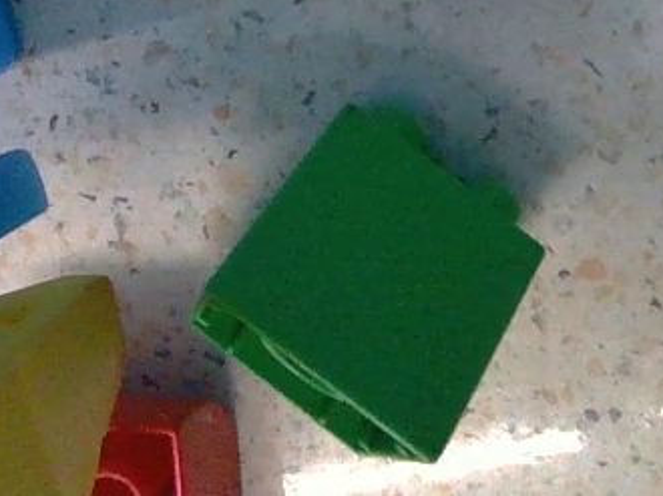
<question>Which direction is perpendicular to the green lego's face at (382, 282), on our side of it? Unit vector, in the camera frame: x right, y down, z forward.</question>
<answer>(0.21, -0.12, -0.97)</answer>
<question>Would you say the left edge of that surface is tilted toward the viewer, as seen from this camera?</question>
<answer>Yes.</answer>
